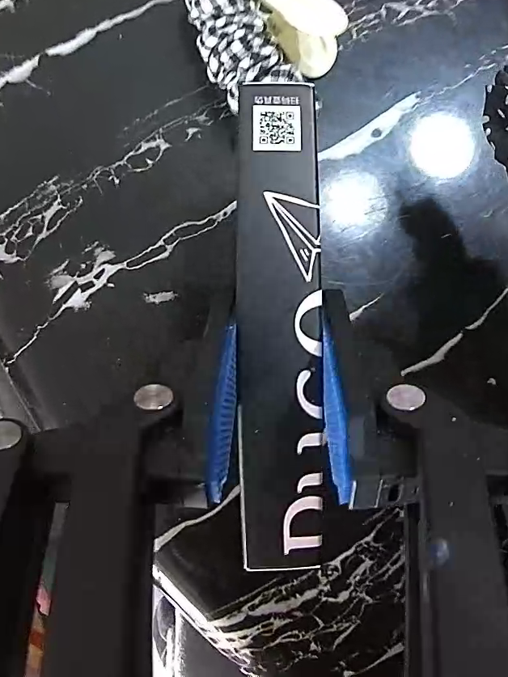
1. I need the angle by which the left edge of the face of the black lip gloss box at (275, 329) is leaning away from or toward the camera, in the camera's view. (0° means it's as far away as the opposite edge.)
toward by 3°
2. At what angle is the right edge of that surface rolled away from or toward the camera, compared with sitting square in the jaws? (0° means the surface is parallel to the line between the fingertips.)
away by 2°
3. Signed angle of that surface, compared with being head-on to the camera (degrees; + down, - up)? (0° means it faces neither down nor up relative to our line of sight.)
5
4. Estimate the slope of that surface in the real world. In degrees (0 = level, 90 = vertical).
4°
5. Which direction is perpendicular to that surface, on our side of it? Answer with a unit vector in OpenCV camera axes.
[0.01, 0.10, -0.99]
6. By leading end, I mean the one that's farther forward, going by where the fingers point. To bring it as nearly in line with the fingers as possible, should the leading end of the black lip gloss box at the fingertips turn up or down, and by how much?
turn it down by 61°
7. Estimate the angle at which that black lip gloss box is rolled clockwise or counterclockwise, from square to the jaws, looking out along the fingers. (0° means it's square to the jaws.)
clockwise by 1°
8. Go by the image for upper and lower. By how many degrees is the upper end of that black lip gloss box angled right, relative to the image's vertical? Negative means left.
1
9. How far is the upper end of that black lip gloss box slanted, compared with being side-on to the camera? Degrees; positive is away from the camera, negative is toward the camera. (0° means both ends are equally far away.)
-6
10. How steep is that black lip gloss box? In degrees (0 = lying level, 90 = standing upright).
3°
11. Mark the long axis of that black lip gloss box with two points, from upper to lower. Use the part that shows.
(281, 83) and (276, 570)
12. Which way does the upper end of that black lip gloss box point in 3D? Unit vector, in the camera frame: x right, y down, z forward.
[0.01, -0.99, -0.10]
